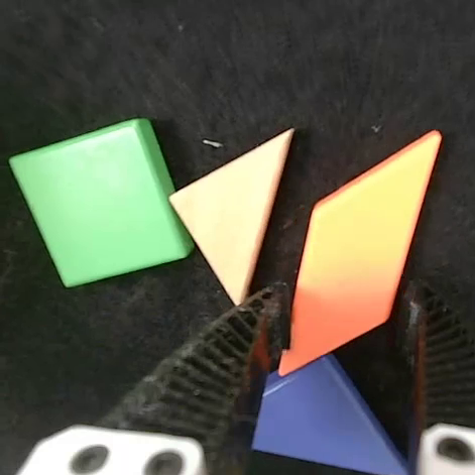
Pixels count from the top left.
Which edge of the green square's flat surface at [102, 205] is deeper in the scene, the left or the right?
the left edge
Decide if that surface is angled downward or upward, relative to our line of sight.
downward
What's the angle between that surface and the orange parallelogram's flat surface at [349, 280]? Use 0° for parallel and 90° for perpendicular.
5°
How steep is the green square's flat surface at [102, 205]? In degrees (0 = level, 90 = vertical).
2°
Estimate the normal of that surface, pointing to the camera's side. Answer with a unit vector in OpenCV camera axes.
x=-0.22, y=0.30, z=-0.93
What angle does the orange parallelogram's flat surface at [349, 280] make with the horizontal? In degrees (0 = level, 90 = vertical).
4°
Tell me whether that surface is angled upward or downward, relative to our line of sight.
downward
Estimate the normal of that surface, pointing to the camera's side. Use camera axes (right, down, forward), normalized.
x=-0.15, y=0.25, z=-0.96
